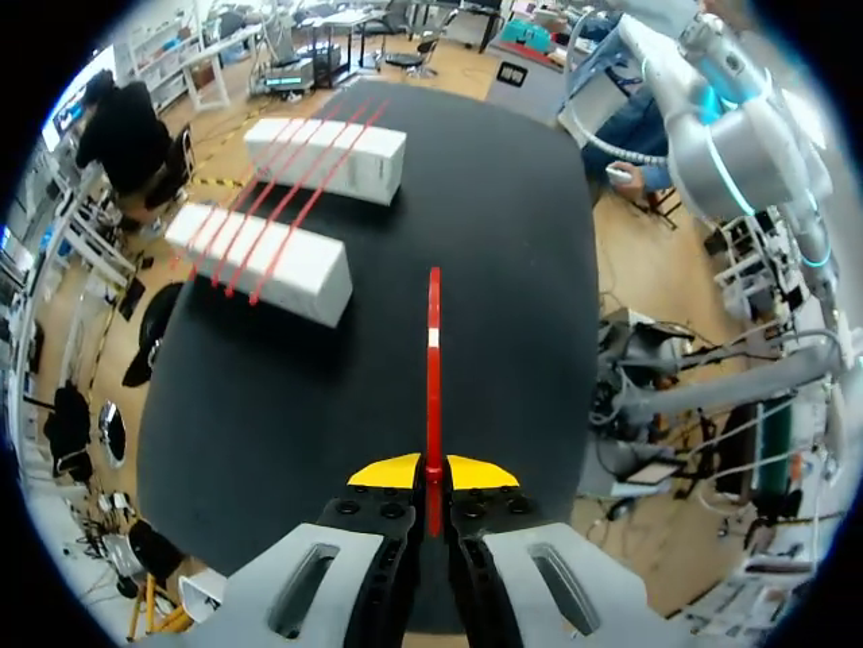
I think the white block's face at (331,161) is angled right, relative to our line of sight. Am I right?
nope
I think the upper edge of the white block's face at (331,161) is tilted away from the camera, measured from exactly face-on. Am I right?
nope
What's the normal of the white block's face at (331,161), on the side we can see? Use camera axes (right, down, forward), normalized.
x=-0.25, y=0.90, z=-0.35
